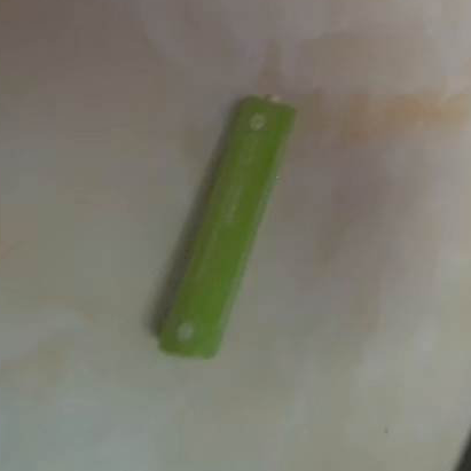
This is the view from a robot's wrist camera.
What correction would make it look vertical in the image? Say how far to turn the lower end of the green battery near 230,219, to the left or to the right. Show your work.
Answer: Ends: lower 184,355; upper 270,99
Result: Turn it to the right by 18 deg
